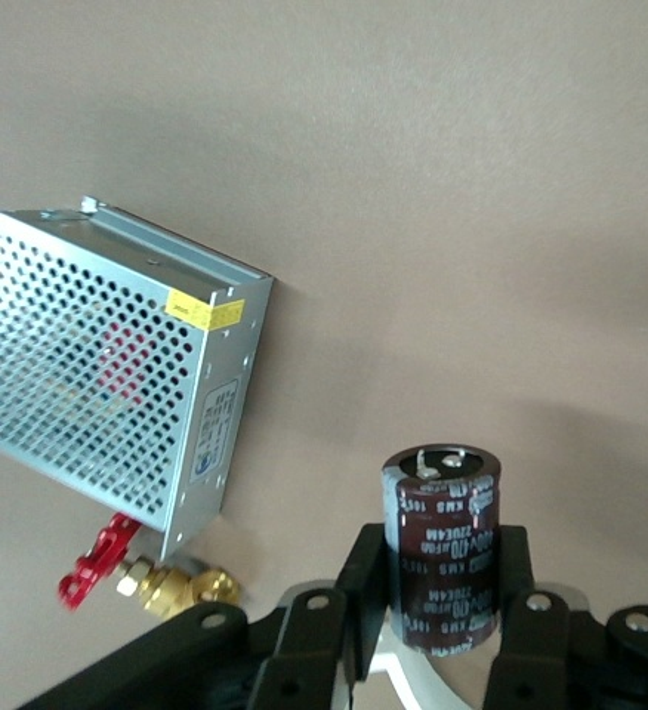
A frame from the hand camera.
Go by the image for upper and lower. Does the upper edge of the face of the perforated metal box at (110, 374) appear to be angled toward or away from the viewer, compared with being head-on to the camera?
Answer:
toward the viewer
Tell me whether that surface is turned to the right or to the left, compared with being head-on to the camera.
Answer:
to the left
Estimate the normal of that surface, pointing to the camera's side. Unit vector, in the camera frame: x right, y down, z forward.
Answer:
[-0.51, 0.27, -0.82]
